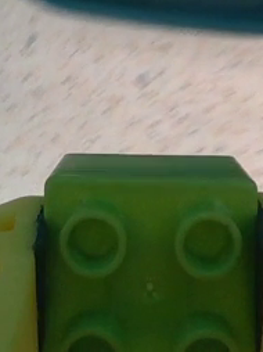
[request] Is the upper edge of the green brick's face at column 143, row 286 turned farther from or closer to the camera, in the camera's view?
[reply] Closer to the camera.
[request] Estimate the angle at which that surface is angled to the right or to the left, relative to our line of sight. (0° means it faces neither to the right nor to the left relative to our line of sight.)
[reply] 1° to the left.
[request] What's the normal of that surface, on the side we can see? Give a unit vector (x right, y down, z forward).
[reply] (-0.03, 0.20, -0.98)
